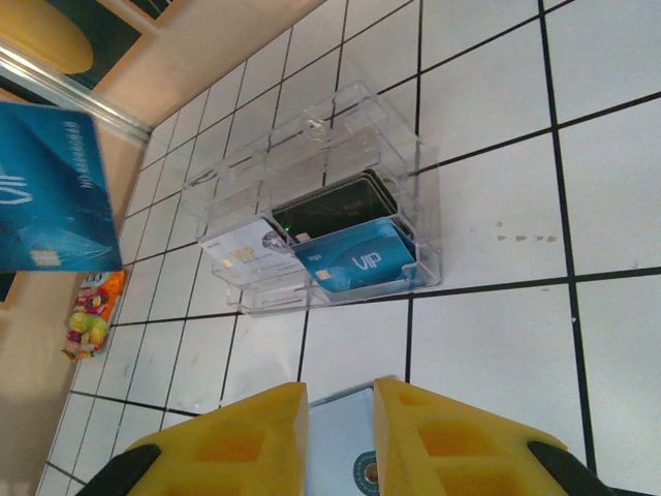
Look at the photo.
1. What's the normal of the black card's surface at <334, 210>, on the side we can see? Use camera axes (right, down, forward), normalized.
x=-0.34, y=0.68, z=-0.65
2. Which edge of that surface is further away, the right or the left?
the left edge
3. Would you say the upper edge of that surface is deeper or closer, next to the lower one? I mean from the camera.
closer
